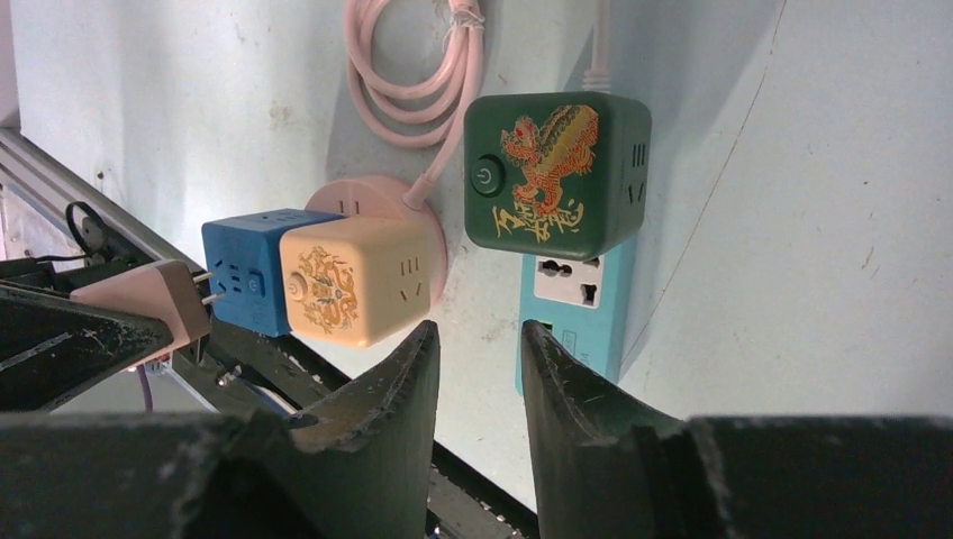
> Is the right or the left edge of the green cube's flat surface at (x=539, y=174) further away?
Left
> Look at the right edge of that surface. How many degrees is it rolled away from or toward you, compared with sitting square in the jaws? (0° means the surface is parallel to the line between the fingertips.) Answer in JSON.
{"direction": "toward", "degrees": 32}
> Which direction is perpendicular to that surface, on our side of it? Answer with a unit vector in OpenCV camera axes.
[-0.55, 0.22, -0.81]
